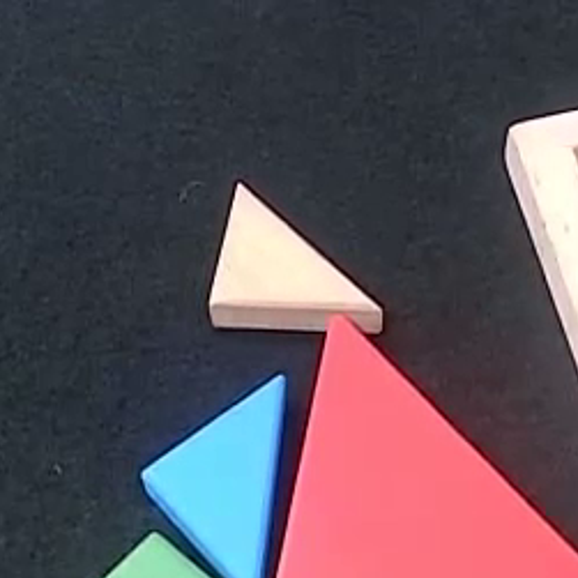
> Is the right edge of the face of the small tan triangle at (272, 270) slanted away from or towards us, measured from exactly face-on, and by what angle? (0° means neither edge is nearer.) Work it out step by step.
Normal (right, down, forward): (-0.10, -0.71, -0.70)
Result: 10° towards
